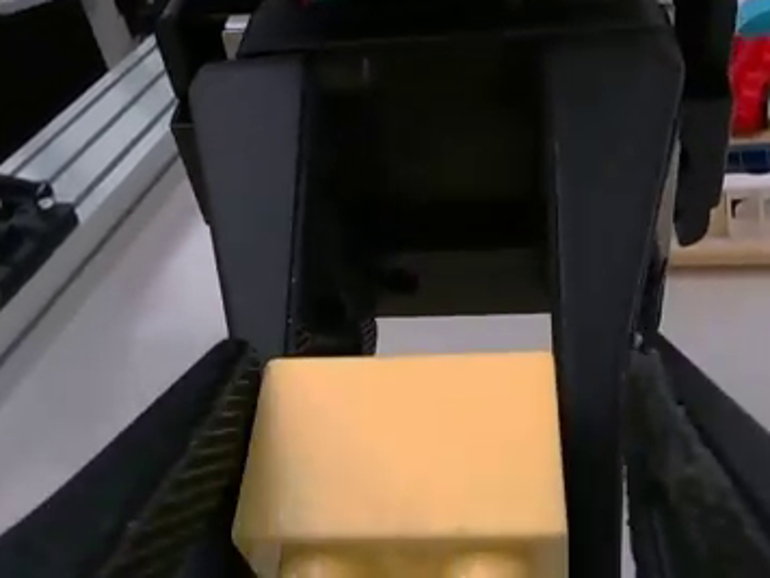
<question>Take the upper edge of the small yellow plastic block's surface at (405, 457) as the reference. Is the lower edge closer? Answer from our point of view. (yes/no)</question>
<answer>yes</answer>
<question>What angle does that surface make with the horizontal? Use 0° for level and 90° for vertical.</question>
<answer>22 degrees</answer>
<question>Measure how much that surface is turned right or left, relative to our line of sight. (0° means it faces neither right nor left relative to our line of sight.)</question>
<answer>left by 8 degrees</answer>
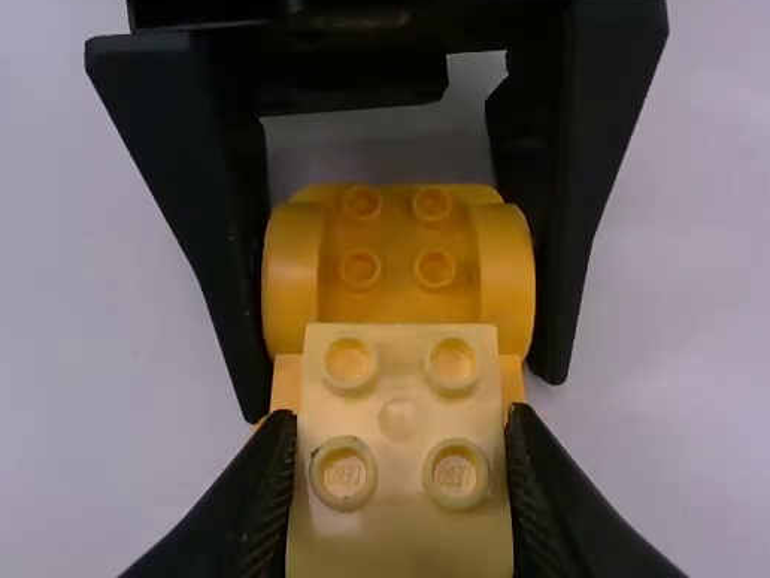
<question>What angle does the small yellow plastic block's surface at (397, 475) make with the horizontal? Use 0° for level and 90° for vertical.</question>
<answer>2 degrees</answer>
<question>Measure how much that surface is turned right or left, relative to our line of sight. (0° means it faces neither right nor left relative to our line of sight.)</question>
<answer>0 degrees</answer>
